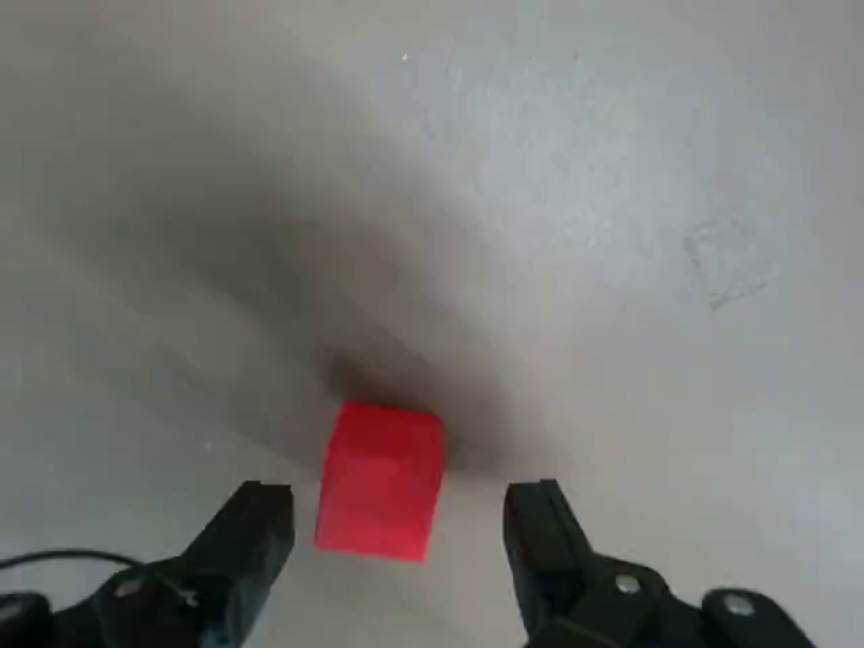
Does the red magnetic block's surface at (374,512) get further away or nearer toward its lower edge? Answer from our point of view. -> Further away
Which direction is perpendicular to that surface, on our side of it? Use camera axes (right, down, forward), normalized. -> (0.02, 0.21, -0.98)
